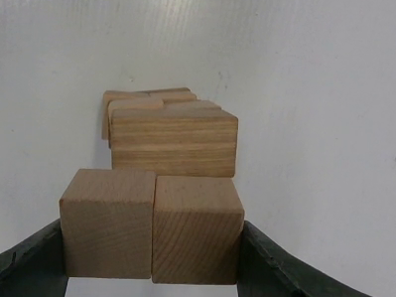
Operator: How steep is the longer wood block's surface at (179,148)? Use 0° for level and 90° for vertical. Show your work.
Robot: Normal (right, down, forward): [0.22, 0.22, -0.95]
Up: [0.17, 0.23, -0.96]
Result: 3 degrees.
